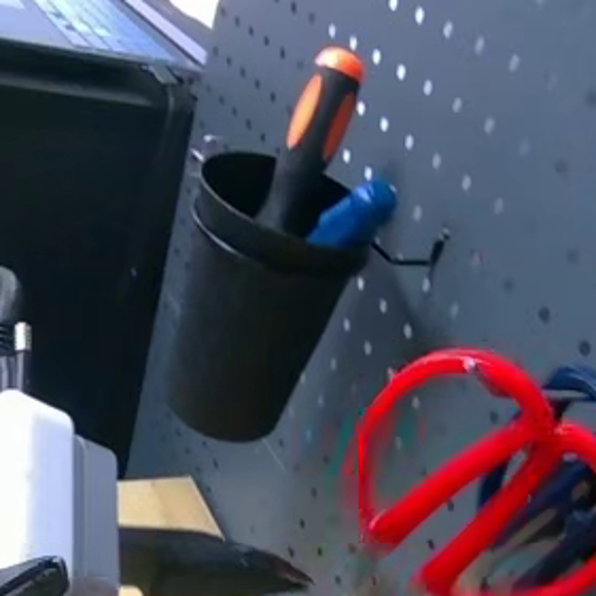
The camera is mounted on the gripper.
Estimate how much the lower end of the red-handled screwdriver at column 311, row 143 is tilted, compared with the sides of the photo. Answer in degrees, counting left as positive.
19

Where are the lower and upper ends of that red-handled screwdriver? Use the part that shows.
column 281, row 230 and column 344, row 49

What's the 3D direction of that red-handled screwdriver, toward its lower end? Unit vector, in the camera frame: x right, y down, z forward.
x=-0.34, y=0.90, z=0.28

